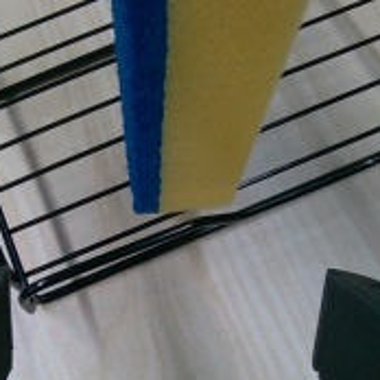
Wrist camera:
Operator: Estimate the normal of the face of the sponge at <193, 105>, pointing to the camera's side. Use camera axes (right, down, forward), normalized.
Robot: (0.09, 0.83, -0.56)
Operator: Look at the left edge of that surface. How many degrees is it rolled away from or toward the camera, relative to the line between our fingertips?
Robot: 1° toward the camera
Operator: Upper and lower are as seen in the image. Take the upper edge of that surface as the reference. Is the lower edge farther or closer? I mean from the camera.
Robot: farther
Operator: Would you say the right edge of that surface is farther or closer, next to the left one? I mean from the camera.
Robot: farther
